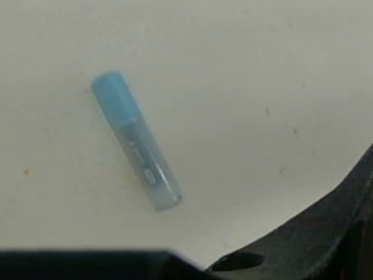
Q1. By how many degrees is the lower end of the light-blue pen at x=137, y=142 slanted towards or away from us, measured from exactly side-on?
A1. Towards us by 8 degrees.

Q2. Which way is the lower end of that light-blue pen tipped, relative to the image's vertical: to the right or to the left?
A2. To the right.

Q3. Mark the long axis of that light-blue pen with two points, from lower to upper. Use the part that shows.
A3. x=171, y=207 and x=103, y=74

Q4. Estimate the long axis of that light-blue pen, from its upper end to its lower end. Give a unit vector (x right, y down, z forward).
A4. [0.43, 0.90, -0.11]

